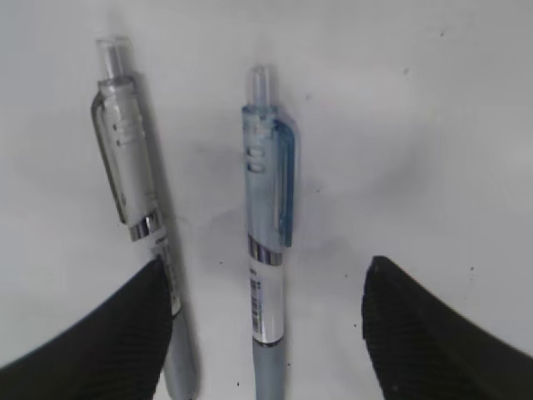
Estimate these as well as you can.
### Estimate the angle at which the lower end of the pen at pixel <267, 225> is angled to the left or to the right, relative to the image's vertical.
1° right

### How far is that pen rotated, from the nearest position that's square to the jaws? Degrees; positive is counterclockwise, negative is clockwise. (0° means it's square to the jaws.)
1

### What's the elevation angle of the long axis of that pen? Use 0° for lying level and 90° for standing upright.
2°

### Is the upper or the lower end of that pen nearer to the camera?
upper

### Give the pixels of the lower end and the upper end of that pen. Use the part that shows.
<268, 399> and <265, 66>

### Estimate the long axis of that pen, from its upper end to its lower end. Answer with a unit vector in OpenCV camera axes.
[0.01, 0.93, 0.36]

